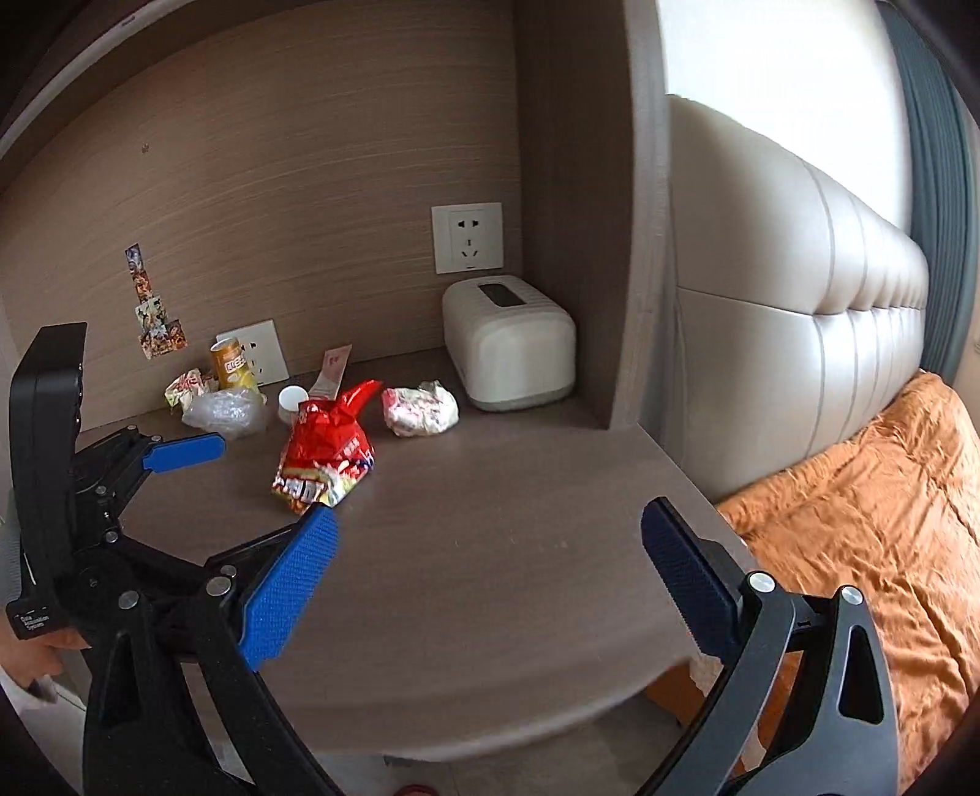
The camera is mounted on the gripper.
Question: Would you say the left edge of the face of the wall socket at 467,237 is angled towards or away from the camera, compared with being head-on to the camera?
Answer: Towards the camera

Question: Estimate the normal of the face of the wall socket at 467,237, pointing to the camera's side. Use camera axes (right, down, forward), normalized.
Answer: (0.26, 0.50, -0.83)

